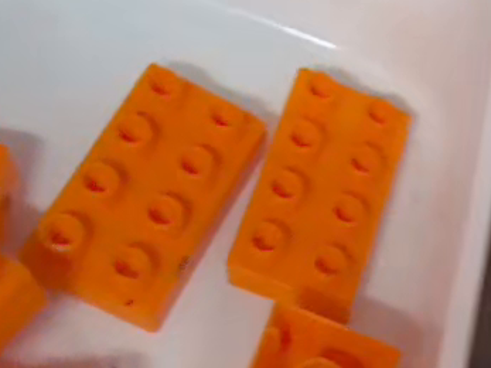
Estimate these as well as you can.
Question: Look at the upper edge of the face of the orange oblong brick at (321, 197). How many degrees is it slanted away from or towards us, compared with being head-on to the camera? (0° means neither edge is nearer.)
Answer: away from us by 33 degrees

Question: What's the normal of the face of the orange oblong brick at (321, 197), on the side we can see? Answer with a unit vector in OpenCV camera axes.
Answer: x=-0.07, y=-0.55, z=-0.84

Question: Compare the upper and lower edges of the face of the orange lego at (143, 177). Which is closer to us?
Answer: the lower edge

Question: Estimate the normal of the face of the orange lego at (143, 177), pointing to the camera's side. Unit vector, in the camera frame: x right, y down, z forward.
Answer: x=-0.06, y=-0.56, z=-0.82

